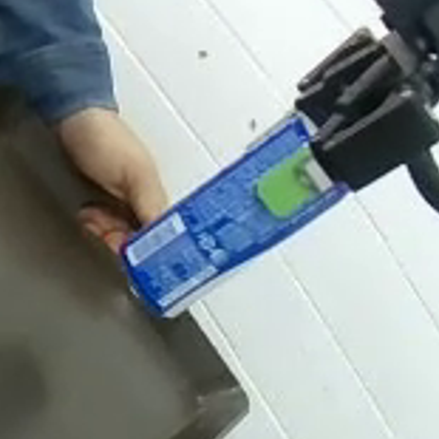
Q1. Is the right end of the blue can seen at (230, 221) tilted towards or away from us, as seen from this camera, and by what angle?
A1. towards by 15 degrees

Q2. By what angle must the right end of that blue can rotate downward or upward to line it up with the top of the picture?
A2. turn it down by 35 degrees

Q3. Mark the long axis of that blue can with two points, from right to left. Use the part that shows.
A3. (327, 152) and (132, 290)

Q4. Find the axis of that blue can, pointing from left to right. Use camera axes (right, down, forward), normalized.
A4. x=0.79, y=-0.56, z=-0.26

